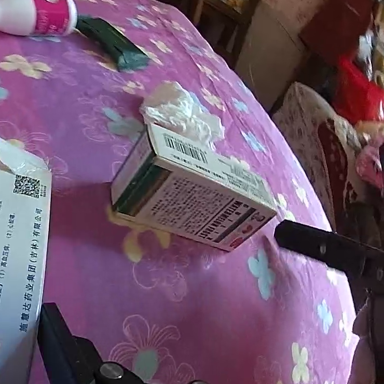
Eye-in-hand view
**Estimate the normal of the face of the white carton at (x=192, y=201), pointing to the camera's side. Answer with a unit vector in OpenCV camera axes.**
(0.22, 0.75, -0.62)

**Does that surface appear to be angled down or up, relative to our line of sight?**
down

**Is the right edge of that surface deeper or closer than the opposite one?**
deeper

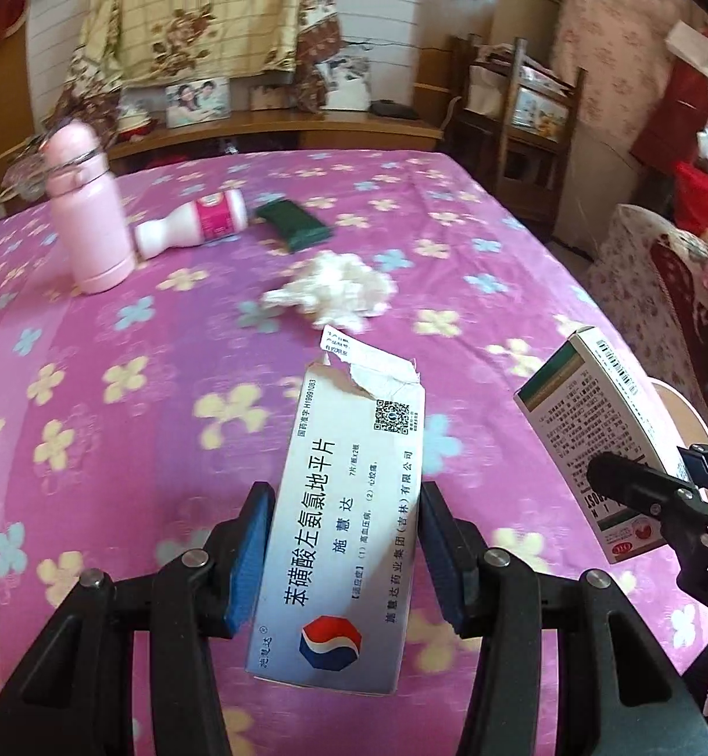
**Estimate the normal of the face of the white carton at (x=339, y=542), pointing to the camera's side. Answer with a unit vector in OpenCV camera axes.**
(0.12, -0.55, -0.83)

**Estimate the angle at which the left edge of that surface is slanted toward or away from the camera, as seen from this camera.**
toward by 5°

